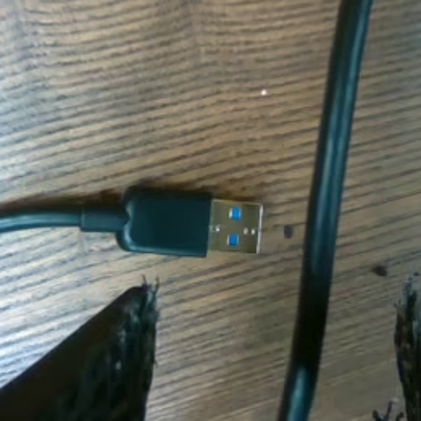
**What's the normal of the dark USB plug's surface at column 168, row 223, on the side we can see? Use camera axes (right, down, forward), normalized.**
(0.09, 0.27, -0.96)

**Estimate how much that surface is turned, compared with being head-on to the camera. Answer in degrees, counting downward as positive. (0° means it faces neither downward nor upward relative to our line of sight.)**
17

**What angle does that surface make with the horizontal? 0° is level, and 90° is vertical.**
3 deg

